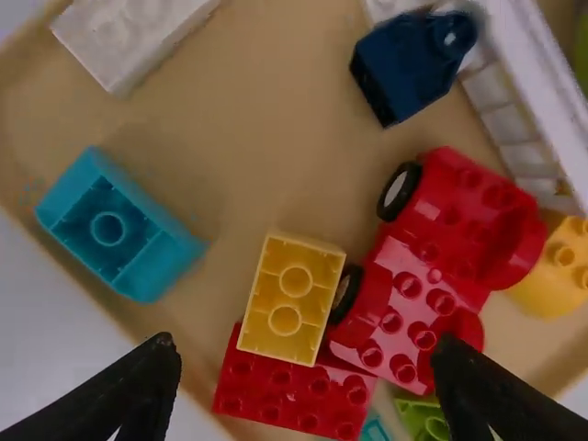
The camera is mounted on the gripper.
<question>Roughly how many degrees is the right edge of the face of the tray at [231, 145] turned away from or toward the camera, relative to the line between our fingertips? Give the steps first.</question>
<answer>Normal (right, down, forward): (0.02, 0.09, -1.00)
Line between the fingertips: (1.00, -0.01, -0.03)
Result: Away from the camera by 3°.</answer>
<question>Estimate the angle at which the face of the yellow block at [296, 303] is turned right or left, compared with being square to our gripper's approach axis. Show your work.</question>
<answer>Normal (right, down, forward): (-0.03, 0.07, -1.00)
Fingers: (0.02, -0.43, 0.90)
Result: 0°.</answer>
